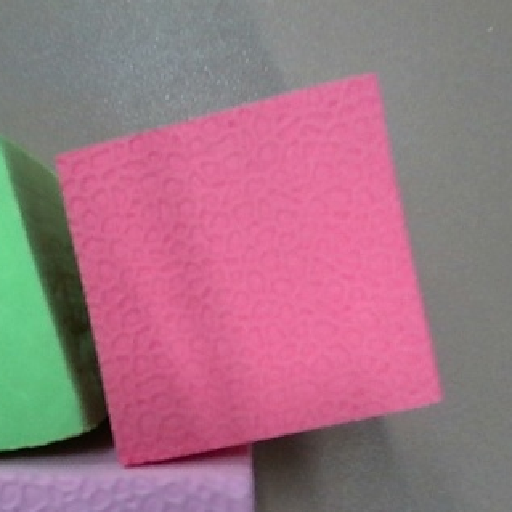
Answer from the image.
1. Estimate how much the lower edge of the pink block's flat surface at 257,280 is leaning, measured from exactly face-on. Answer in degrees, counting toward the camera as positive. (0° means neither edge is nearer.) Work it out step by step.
Normal (right, down, forward): [0.02, -0.12, -0.99]
Result: 5
